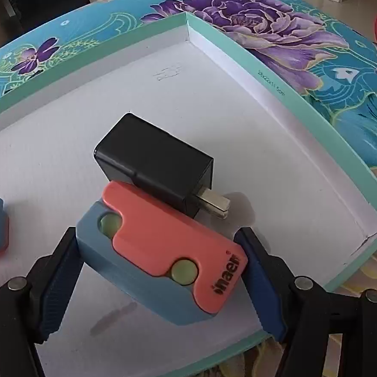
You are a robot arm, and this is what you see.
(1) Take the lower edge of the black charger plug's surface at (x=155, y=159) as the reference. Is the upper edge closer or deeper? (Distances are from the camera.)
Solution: deeper
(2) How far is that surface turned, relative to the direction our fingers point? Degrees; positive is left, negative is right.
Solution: 7
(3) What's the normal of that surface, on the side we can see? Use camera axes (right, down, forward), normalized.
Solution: x=0.02, y=-0.41, z=-0.91
